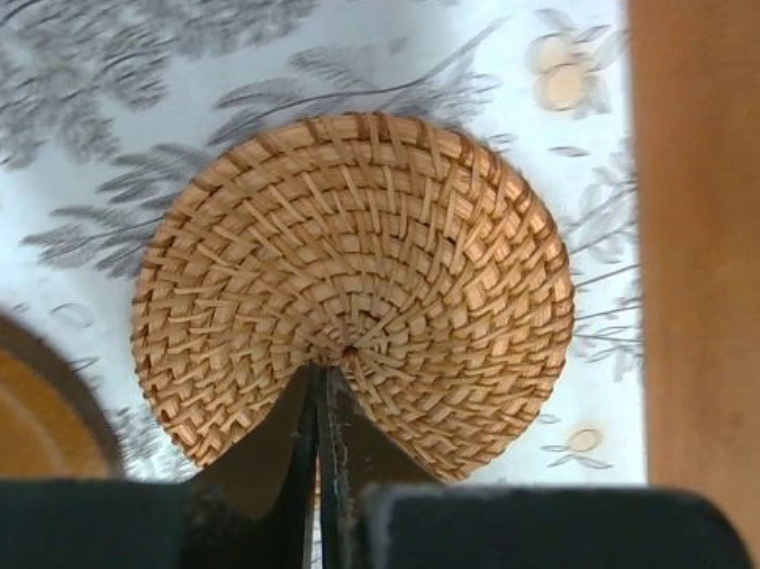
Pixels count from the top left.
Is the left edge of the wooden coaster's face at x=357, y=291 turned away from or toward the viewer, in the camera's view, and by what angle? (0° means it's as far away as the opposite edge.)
toward the viewer by 5°
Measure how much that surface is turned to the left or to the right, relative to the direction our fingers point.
to the right by 2°
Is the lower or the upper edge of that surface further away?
the lower edge
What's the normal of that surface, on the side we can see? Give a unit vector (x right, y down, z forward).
[0.11, 0.36, -0.93]
